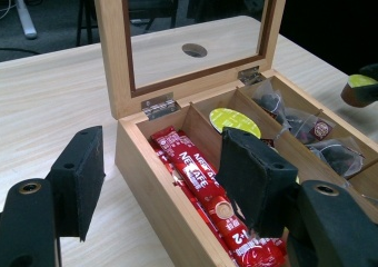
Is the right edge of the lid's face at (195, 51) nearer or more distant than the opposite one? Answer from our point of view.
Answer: more distant
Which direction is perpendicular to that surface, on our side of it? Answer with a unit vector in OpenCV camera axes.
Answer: x=0.65, y=0.35, z=-0.67
